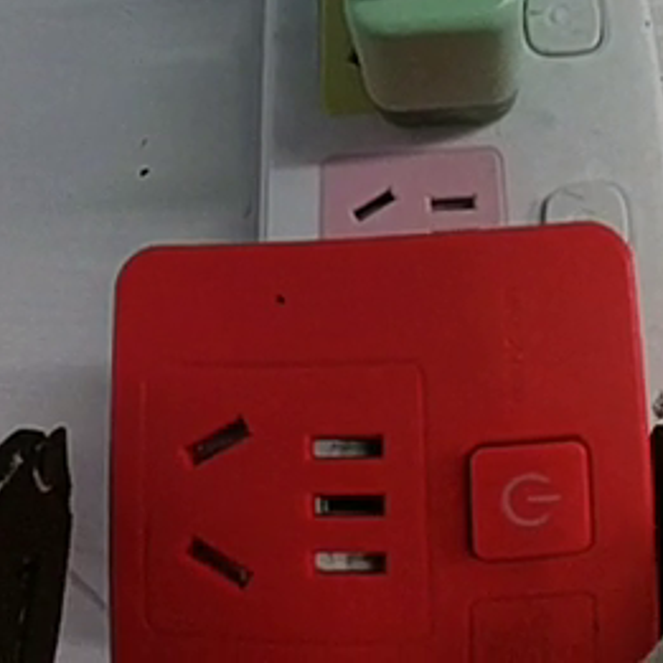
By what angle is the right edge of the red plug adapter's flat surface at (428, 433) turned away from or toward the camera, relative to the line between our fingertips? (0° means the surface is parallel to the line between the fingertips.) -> toward by 8 degrees
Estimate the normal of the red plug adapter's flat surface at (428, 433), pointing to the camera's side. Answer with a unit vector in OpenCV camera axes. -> [-0.16, -0.11, -0.98]
